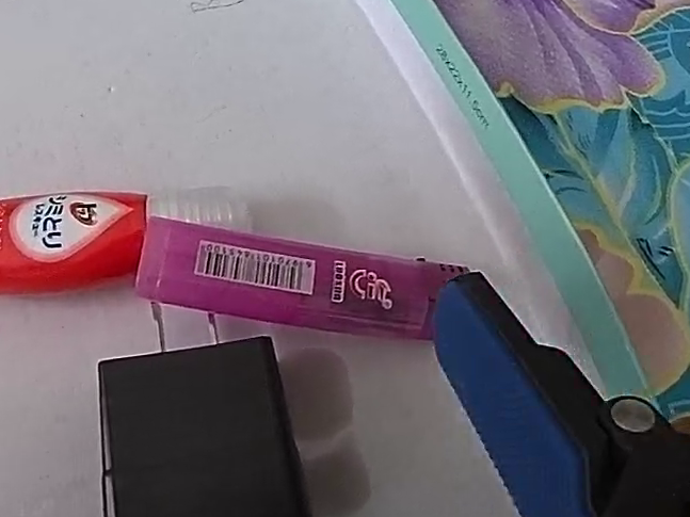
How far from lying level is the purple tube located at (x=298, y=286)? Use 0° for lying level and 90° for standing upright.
14 deg
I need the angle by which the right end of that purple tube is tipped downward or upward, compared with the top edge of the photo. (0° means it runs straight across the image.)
9 deg downward
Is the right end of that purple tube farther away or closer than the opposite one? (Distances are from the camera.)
farther away
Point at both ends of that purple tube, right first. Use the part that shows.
(x=457, y=307) and (x=140, y=257)
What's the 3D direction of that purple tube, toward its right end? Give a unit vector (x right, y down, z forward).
x=0.94, y=0.16, z=0.29
